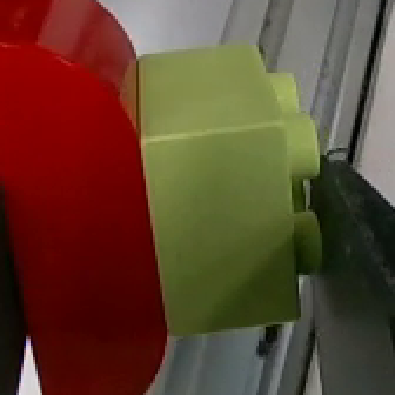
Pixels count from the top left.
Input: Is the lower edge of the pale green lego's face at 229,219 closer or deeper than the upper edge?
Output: Deeper
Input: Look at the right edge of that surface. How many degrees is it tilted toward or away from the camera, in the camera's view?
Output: Away by 5°
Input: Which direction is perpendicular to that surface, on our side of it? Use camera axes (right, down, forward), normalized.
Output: [0.04, 0.54, -0.84]
